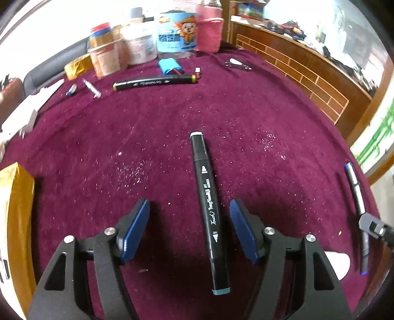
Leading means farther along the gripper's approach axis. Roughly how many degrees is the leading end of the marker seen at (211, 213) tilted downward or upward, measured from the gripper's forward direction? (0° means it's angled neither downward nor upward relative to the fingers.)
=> 42° up
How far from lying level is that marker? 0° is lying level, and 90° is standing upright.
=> 1°
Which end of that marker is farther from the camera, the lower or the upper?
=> upper
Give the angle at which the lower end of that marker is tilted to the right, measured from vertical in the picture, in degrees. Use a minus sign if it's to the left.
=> 9
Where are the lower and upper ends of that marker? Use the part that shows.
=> (222, 294) and (196, 131)
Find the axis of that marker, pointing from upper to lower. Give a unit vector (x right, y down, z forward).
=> x=0.14, y=0.83, z=-0.53
